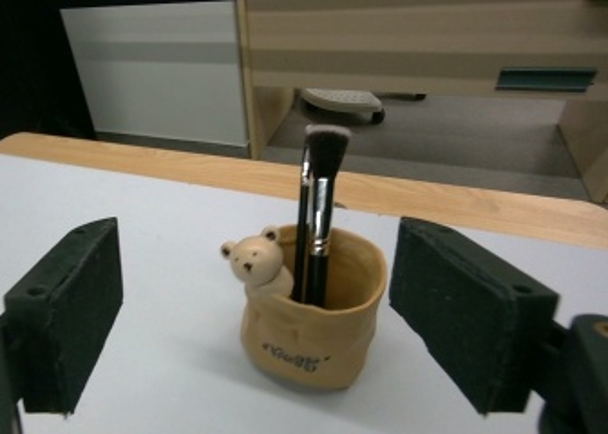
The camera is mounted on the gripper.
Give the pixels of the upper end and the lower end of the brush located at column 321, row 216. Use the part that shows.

column 327, row 125 and column 315, row 305

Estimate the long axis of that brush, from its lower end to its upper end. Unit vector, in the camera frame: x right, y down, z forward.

x=0.06, y=-1.00, z=-0.06

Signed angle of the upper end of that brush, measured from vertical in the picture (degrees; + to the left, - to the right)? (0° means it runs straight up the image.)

-4

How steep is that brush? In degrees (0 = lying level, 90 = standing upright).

55 degrees

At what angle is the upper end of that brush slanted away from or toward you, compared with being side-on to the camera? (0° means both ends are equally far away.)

3 degrees toward me

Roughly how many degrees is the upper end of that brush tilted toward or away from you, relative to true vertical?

35 degrees away from me

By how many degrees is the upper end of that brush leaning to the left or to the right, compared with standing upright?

1 degree to the right

